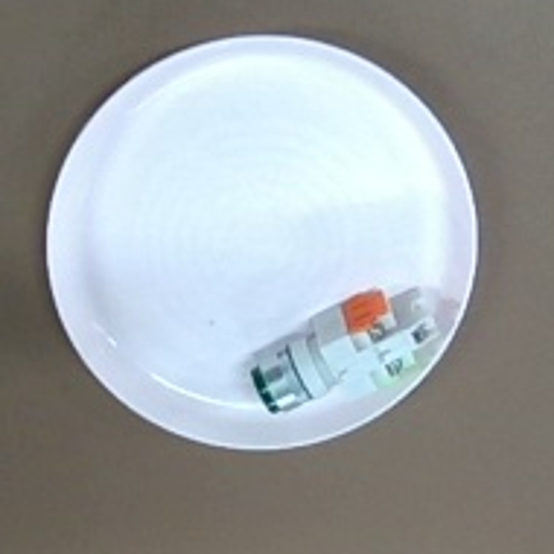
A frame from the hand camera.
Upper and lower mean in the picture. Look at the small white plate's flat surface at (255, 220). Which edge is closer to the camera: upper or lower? upper
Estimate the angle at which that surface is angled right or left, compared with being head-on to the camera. right by 2°
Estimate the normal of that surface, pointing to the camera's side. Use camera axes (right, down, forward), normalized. [0.06, 0.32, -0.95]
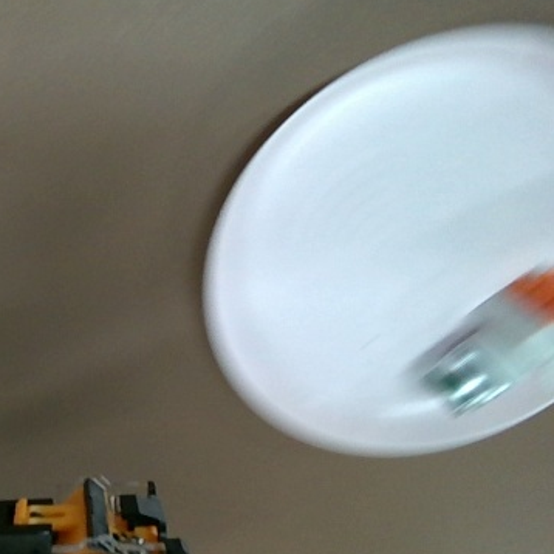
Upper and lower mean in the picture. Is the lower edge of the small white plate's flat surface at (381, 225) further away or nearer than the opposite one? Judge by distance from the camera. further away
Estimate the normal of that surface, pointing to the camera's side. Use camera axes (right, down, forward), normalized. [0.24, 0.32, -0.92]
